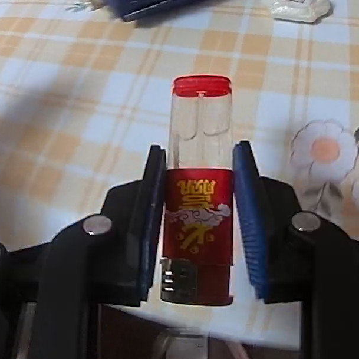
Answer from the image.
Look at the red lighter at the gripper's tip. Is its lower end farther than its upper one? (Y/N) N
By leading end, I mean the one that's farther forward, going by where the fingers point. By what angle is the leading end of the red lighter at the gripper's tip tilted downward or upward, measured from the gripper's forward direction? Up by 43°
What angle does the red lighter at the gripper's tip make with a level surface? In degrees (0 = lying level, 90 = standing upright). 8°
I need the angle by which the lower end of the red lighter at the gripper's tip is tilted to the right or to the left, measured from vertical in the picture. Left by 2°
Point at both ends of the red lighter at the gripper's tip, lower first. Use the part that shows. 194,304 and 202,75
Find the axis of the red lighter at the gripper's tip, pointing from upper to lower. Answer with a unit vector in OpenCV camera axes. (-0.05, 0.97, -0.25)
